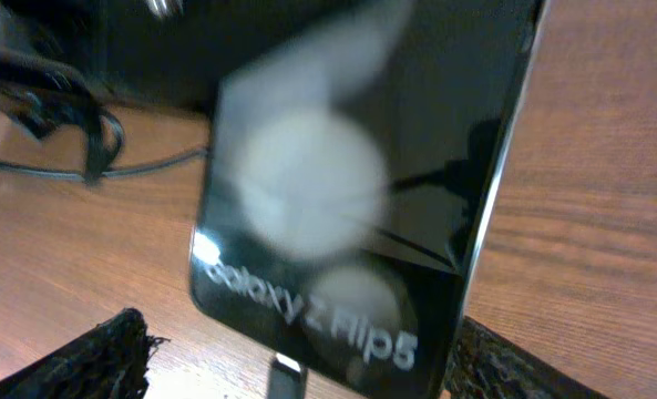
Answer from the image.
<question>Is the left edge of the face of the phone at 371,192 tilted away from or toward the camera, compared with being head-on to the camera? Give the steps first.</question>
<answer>Normal (right, down, forward): [-0.40, 0.08, -0.91]
Result: Away</answer>
